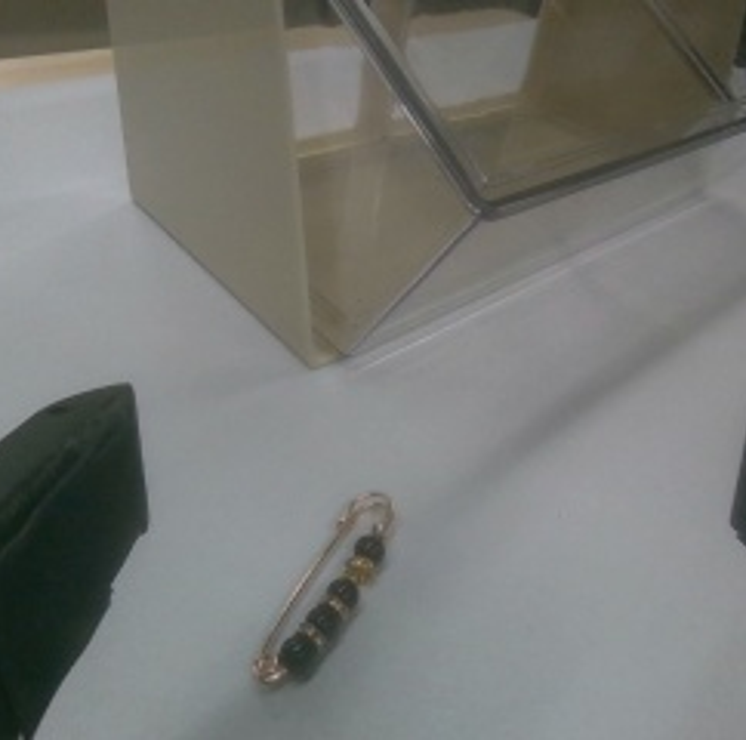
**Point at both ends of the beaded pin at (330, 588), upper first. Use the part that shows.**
(384, 495) and (272, 689)

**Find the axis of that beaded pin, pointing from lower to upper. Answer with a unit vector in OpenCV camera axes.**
x=0.41, y=-0.55, z=0.73

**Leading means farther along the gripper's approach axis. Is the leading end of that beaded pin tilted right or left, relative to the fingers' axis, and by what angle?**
right by 26 degrees

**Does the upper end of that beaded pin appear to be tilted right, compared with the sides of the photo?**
yes

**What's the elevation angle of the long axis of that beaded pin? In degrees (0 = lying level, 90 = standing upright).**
2 degrees

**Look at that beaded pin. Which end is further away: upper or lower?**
upper

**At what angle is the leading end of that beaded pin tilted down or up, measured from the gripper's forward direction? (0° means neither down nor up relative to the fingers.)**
up by 20 degrees

